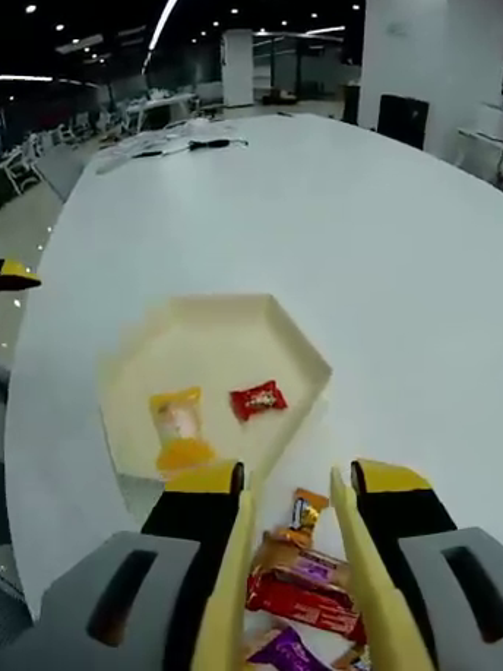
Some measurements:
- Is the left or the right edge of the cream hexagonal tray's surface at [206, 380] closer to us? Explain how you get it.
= Normal (right, down, forward): x=-0.10, y=-0.66, z=-0.75
Result: Right
